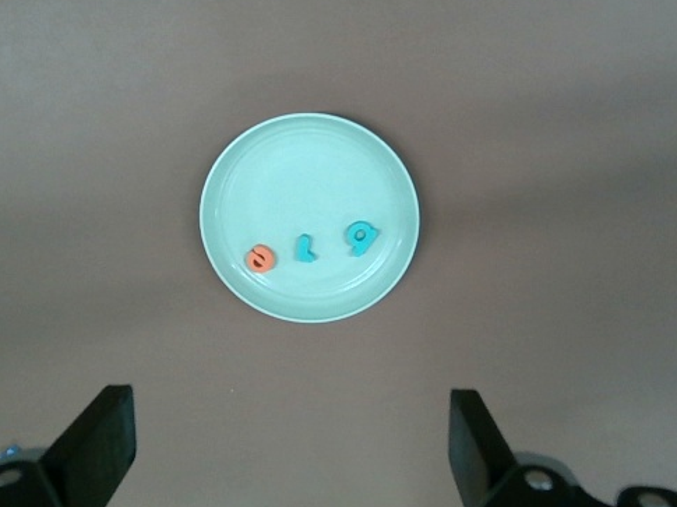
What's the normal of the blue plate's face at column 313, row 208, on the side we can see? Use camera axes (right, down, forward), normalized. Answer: (-0.02, 0.35, -0.94)
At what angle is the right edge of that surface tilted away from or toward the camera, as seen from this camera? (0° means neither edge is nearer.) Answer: Toward by 4°.
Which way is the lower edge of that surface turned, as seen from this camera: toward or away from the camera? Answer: Away.
